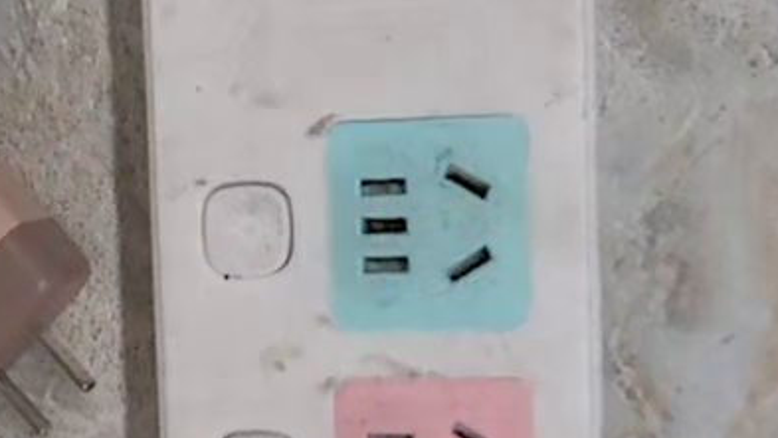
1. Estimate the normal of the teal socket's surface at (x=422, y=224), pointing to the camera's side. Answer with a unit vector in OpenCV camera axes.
(-0.07, 0.07, -1.00)
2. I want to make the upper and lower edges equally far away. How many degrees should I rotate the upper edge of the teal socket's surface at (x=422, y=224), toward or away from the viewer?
turn it away from the viewer by 4°
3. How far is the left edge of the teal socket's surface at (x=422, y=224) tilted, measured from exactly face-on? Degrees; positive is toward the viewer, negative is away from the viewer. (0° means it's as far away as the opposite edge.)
-2
